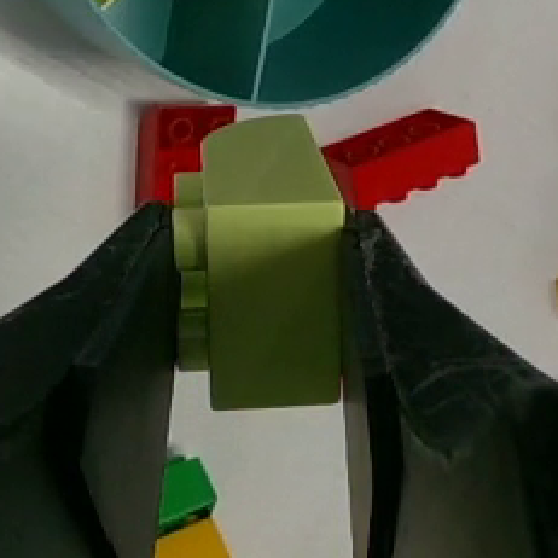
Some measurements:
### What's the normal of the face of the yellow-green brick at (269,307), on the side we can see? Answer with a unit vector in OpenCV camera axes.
x=0.06, y=0.39, z=-0.92

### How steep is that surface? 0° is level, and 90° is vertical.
25°

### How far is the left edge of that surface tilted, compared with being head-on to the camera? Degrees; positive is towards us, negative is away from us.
3

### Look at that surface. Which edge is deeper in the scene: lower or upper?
the lower edge

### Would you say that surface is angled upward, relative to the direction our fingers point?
yes

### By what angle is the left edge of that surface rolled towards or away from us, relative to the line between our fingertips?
towards us by 5°

